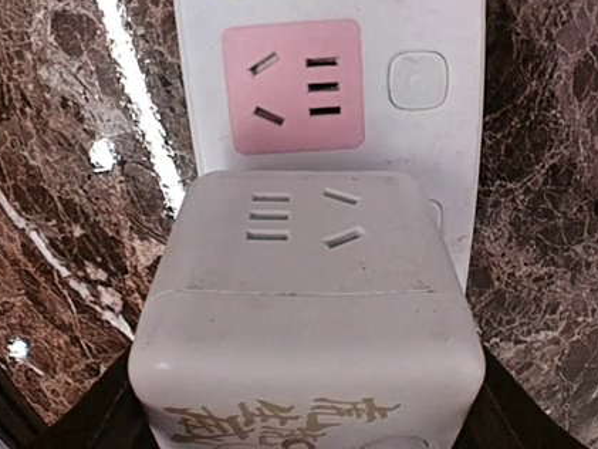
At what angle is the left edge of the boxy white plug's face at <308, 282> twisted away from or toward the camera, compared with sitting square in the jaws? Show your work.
Normal (right, down, forward): (0.01, -0.79, -0.61)
Line between the fingertips: (1.00, 0.00, -0.02)
Result: 2 deg toward the camera.
